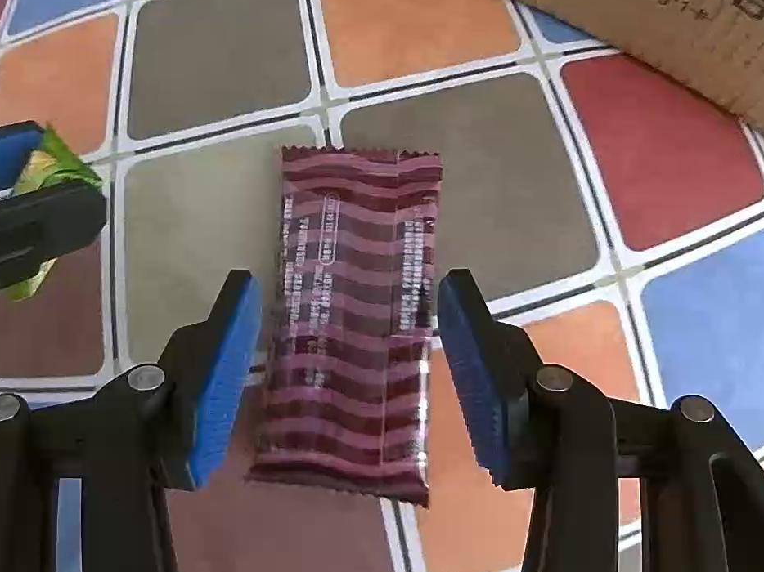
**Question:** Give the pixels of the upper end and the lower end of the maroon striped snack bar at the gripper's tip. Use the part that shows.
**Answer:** 362,149 and 340,503

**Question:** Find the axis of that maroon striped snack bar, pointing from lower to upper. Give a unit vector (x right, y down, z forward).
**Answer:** (0.04, -0.98, 0.19)

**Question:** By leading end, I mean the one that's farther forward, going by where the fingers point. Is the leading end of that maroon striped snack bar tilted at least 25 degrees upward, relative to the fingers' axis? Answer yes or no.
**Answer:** yes

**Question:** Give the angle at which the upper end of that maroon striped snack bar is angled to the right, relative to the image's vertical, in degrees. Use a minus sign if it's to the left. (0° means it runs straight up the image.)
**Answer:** 4

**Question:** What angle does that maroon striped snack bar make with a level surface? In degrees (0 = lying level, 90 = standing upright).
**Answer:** 1 degree

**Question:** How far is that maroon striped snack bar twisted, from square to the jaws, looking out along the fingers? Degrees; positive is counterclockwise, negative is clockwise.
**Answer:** -5

